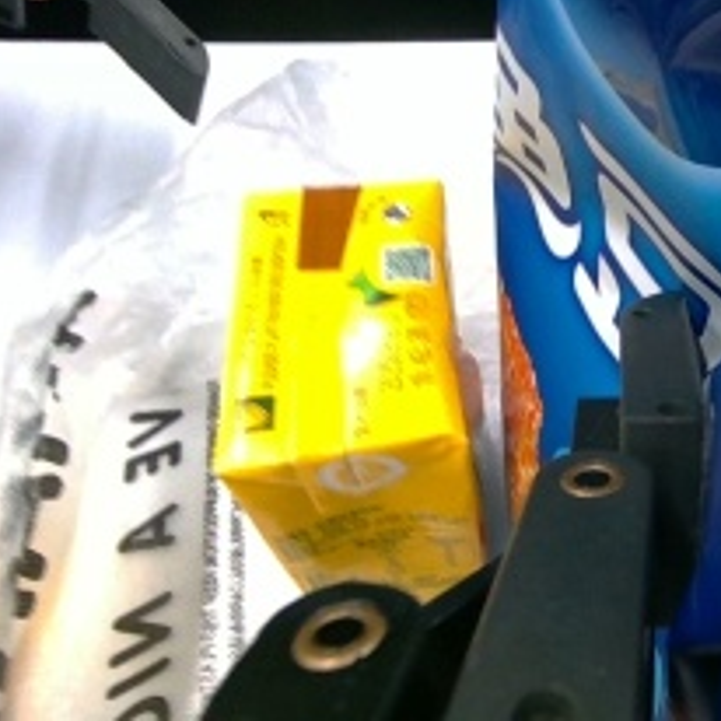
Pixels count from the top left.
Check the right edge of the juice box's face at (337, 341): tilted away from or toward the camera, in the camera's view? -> toward
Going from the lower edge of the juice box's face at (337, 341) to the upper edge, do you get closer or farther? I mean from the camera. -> farther
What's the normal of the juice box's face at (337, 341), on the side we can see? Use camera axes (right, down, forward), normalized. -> x=-0.18, y=-0.52, z=-0.83
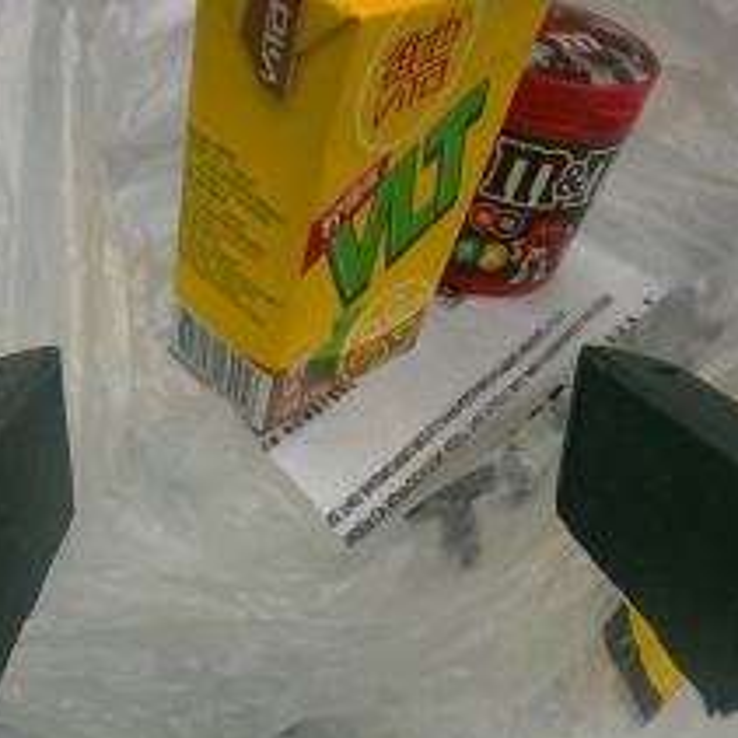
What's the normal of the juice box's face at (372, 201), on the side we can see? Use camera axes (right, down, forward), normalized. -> x=0.70, y=0.60, z=-0.39
